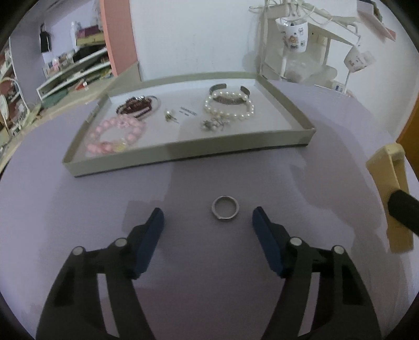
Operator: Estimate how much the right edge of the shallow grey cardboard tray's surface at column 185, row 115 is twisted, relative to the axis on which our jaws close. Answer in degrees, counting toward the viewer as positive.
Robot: 1
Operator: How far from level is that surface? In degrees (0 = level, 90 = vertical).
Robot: 1°
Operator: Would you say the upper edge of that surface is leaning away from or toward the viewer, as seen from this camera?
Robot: away from the viewer
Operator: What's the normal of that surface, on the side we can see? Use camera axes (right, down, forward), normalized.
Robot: [0.00, -0.60, -0.80]
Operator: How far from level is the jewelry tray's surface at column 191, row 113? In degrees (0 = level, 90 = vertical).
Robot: 2°
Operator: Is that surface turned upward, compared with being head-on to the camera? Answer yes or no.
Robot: yes
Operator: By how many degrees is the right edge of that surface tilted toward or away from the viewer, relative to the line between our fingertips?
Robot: 0°
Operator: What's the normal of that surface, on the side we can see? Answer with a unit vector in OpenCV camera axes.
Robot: [0.01, -0.59, -0.81]
